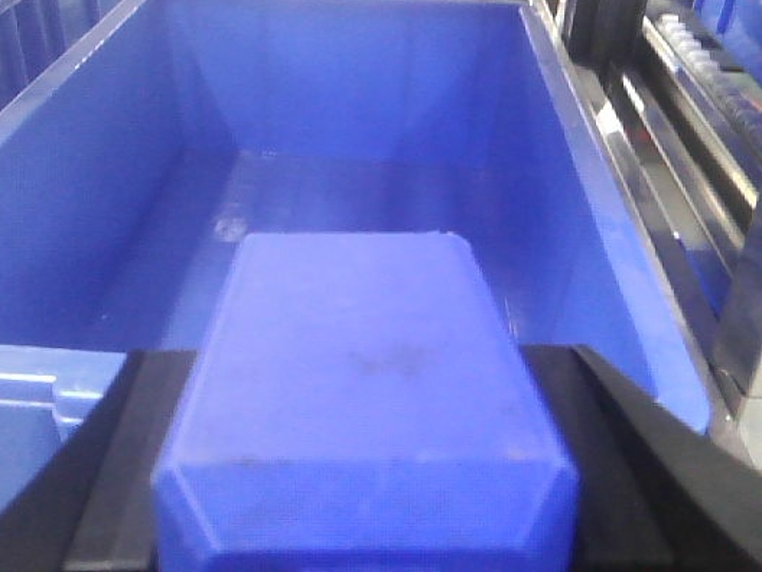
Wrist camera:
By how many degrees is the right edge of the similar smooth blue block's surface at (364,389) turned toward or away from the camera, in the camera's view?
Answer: Away from the camera by 1 degree.
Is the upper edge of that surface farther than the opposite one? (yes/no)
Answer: Yes.
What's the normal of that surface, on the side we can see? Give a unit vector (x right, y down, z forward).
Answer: x=0.02, y=-0.87, z=-0.49
